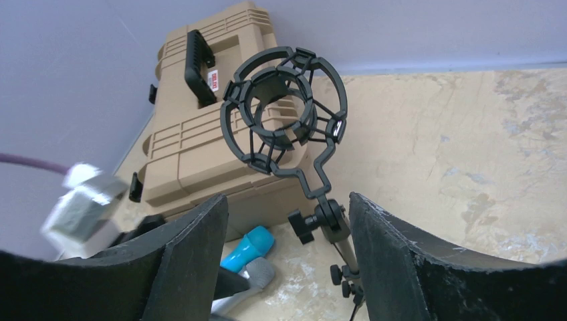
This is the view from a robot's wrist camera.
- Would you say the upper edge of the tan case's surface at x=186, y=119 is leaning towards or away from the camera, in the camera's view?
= Away.
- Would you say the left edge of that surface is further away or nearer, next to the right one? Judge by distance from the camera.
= Further away.
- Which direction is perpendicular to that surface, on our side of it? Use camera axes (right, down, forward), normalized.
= [-0.29, -0.54, -0.79]
